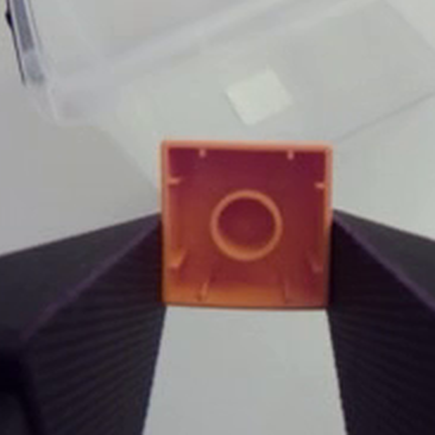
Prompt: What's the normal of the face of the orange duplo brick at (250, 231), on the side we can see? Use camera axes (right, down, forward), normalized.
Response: (-0.06, 0.12, -0.99)

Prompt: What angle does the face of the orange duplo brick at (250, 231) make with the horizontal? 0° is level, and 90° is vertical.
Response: 31 degrees

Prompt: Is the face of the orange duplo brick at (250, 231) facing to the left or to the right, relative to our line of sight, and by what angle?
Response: 0 degrees

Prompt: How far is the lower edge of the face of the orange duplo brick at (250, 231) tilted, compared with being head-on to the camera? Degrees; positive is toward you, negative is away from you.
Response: -8

